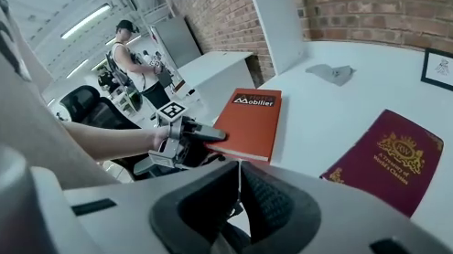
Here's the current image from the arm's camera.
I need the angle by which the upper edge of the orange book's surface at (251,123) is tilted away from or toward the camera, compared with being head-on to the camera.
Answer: 39 degrees away
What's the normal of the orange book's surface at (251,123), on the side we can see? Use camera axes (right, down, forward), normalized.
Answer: (-0.20, -0.61, -0.77)
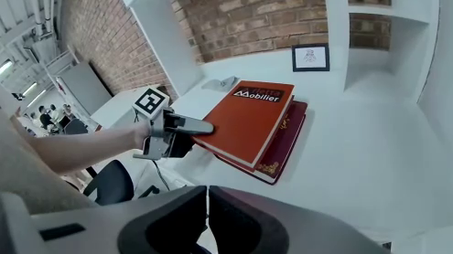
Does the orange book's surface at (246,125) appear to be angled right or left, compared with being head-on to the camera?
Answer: left
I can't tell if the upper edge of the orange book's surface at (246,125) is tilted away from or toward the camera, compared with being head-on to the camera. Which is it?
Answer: away
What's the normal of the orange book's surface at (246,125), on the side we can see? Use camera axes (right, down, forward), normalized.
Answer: (-0.33, -0.64, -0.69)
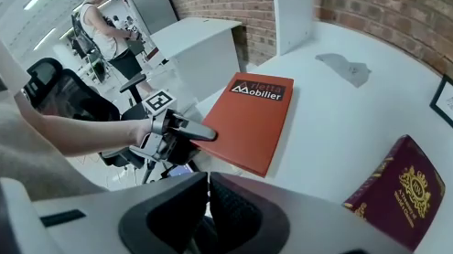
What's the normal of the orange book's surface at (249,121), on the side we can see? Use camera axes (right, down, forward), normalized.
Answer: (-0.21, -0.52, -0.83)
